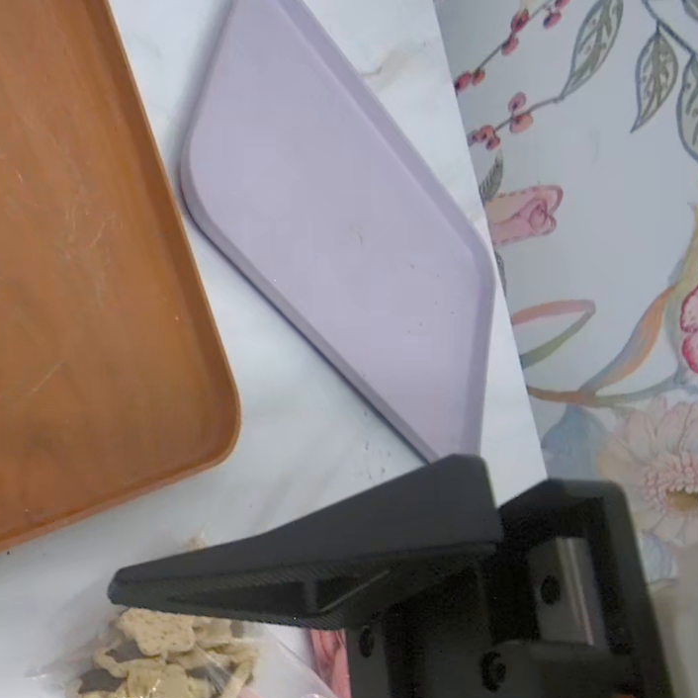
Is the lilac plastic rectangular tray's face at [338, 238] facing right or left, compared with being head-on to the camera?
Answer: Right.
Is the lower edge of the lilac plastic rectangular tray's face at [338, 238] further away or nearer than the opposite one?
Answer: Nearer.
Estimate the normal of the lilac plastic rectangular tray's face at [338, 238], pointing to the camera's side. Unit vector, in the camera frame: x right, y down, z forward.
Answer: (0.81, -0.35, -0.47)
